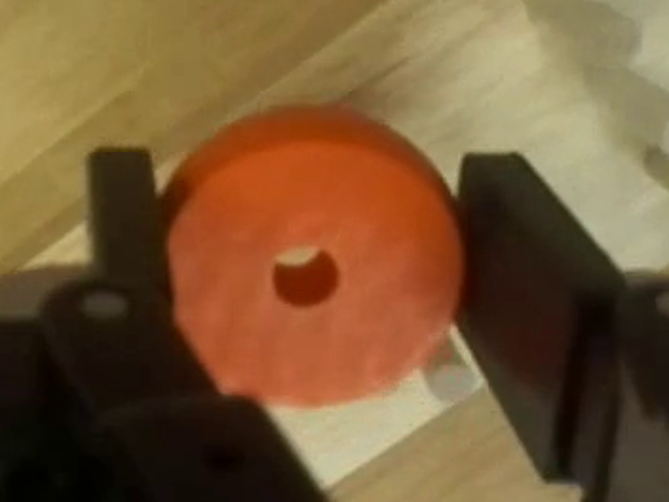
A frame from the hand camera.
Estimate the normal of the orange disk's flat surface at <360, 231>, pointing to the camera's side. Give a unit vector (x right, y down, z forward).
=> x=0.14, y=0.34, z=-0.93
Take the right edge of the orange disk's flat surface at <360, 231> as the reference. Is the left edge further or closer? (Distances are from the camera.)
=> closer
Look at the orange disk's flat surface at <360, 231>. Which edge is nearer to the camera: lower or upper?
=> upper
